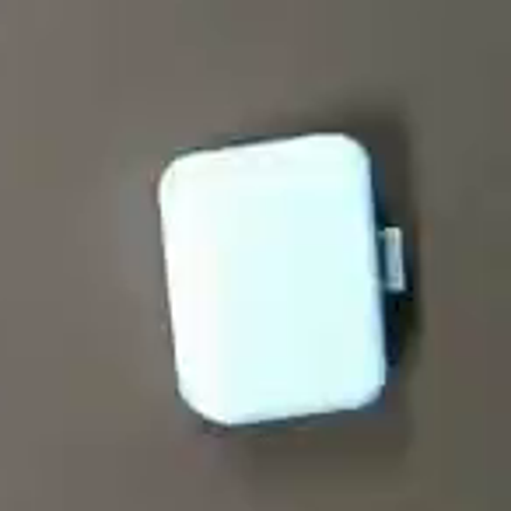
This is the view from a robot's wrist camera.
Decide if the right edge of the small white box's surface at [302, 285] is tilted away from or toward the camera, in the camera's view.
Away.

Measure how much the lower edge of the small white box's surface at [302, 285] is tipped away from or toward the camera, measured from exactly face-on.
Away by 5°.

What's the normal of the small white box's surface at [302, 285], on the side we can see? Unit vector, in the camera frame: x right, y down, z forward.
[0.36, 0.06, -0.93]

